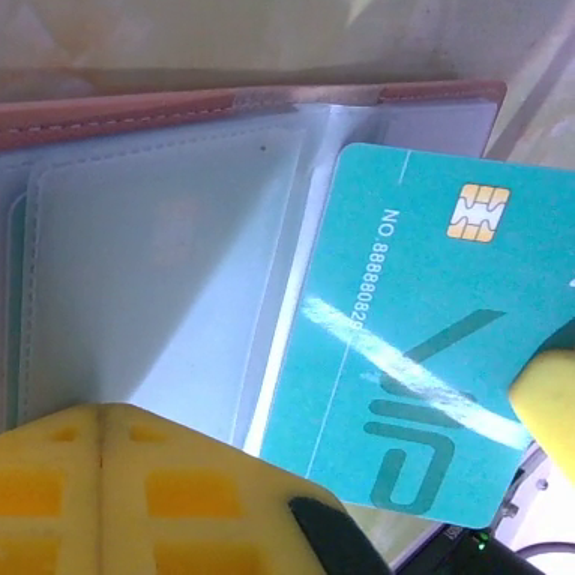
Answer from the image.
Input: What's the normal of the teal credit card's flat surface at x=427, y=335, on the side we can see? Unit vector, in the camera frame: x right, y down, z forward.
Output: x=0.05, y=0.40, z=-0.92
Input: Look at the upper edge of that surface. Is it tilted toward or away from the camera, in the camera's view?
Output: toward
